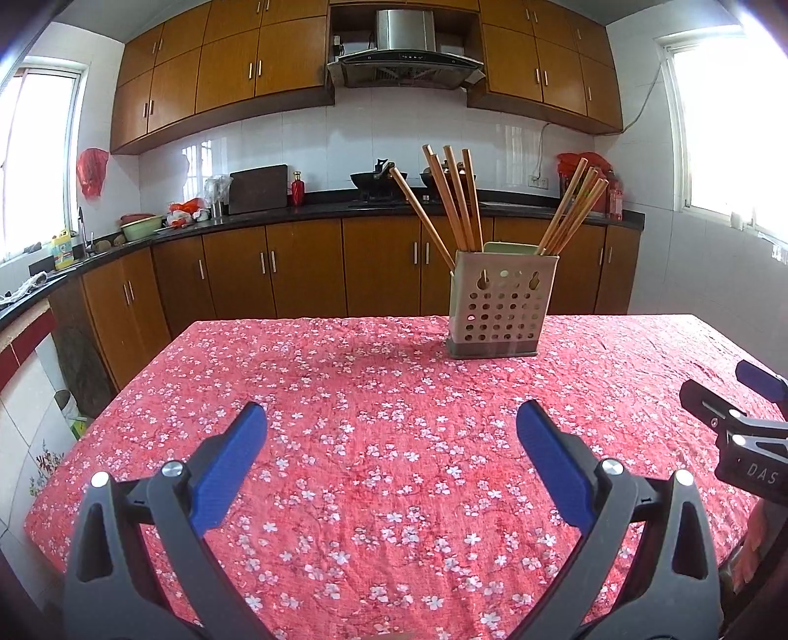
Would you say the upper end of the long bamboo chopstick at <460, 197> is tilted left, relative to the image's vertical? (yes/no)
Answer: Yes.
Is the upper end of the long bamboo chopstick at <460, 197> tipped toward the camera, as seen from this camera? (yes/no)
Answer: Yes.
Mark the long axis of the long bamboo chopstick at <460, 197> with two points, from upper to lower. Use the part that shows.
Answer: <447, 145> and <472, 251>
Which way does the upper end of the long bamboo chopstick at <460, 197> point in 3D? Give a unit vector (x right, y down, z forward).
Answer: (-0.32, -0.58, -0.75)
